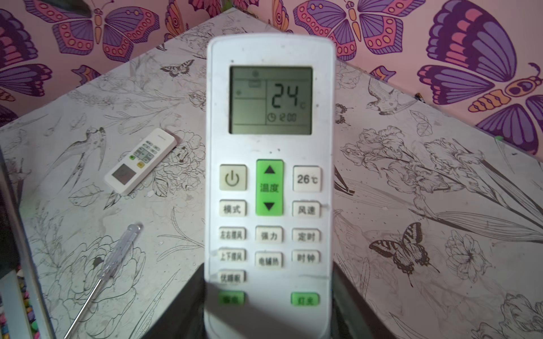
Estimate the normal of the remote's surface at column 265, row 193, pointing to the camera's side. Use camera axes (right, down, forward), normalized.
[0.01, 0.02, -1.00]
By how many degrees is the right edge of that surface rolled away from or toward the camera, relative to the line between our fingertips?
toward the camera by 2 degrees
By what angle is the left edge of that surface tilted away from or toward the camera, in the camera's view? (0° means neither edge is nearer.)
away from the camera by 1 degree
